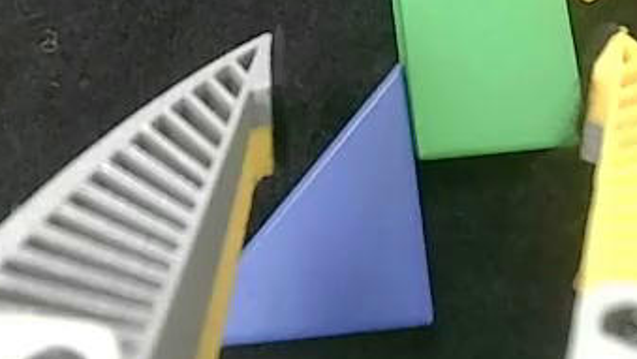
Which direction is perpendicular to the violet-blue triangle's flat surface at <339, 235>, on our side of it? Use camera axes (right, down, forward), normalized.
x=0.10, y=-0.04, z=-0.99
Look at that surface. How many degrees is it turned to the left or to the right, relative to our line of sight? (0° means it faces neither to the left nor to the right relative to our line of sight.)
To the right by 7 degrees
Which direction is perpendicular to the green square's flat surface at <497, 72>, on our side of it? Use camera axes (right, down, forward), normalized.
x=0.11, y=-0.03, z=-0.99
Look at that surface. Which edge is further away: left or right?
The right edge
